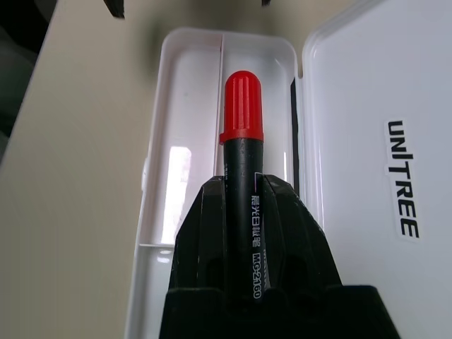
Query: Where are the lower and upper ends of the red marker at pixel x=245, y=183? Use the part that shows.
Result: x=247, y=301 and x=243, y=70
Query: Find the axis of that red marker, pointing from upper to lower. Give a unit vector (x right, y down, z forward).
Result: [0.00, 0.97, -0.24]
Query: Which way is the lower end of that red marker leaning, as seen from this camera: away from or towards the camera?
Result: towards the camera
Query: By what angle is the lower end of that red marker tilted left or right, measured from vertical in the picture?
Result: 1° right
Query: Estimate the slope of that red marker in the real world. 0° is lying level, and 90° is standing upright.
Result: 2°
